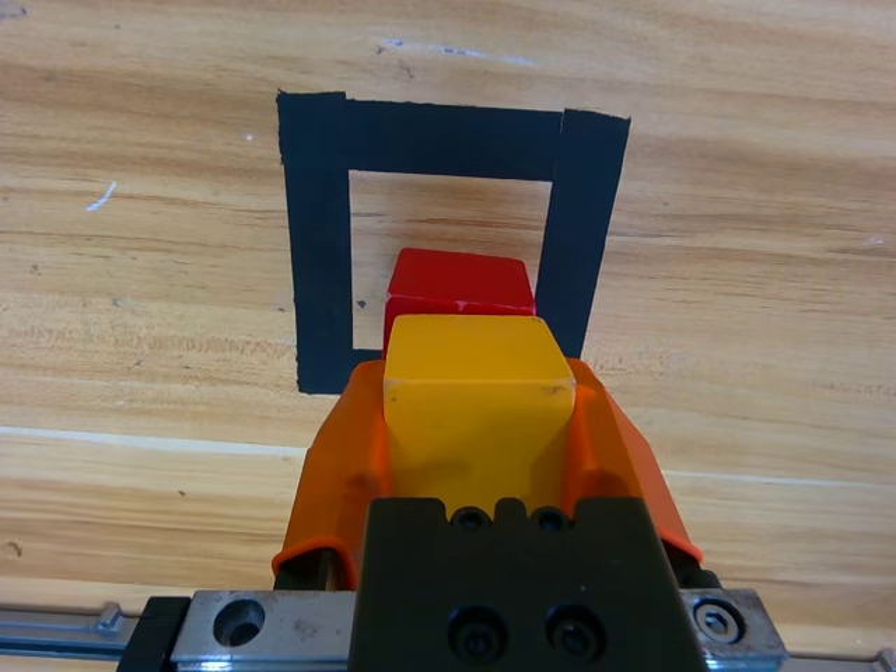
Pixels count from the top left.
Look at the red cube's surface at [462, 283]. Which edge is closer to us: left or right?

Left

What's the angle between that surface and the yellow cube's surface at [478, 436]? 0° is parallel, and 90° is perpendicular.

84°

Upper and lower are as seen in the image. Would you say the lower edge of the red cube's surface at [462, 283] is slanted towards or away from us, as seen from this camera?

Towards

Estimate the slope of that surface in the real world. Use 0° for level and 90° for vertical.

89°

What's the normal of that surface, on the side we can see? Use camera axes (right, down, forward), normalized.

(0.10, -0.89, -0.45)

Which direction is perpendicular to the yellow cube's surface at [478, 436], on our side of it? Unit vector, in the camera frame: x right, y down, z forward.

(0.01, 0.36, -0.93)

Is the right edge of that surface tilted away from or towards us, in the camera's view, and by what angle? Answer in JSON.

{"direction": "away", "degrees": 4}

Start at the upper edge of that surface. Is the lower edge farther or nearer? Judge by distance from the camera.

Farther

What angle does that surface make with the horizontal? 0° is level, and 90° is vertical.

7°

